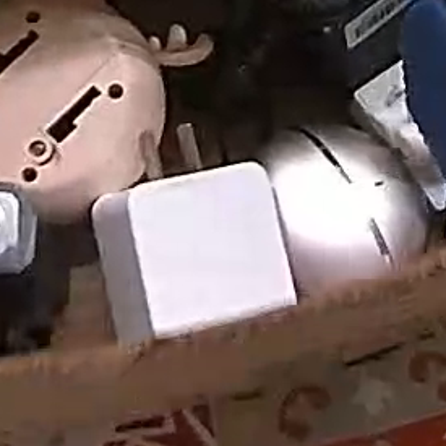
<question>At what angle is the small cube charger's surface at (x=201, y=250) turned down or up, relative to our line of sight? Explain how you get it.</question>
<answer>Normal (right, down, forward): [0.13, -0.31, -0.94]
Result: 17 degrees up</answer>
